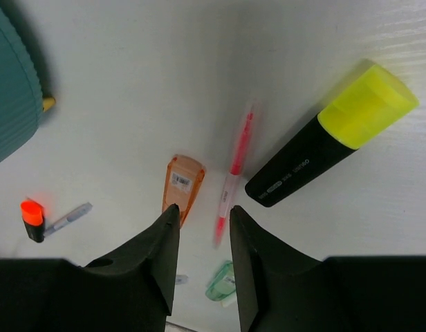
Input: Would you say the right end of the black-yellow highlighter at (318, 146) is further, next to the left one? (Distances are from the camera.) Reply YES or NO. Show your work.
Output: Ends: right (399, 79); left (252, 200)
Axis, left to right (right, down, forward): x=0.44, y=-0.54, z=-0.72
Result: NO
